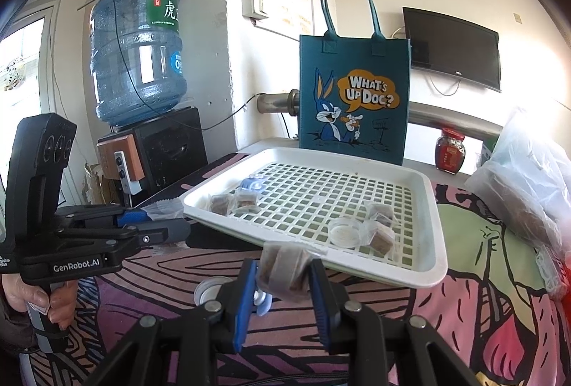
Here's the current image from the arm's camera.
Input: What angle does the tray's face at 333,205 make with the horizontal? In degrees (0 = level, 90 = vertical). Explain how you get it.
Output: Normal (right, down, forward): [-0.03, -0.88, -0.47]
Up: [-0.04, -0.88, -0.48]
Result: 0°
